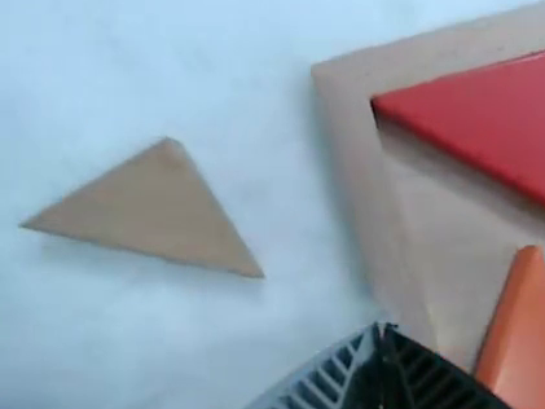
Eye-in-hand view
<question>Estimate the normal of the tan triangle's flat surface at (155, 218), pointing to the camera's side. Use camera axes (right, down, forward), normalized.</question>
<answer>[-0.17, -0.03, -0.99]</answer>
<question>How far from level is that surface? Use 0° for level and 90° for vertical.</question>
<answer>1 degree.</answer>
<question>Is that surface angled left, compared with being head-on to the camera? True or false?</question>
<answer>True.</answer>
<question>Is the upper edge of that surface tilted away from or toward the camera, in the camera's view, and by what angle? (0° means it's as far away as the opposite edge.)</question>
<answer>0 degrees.</answer>
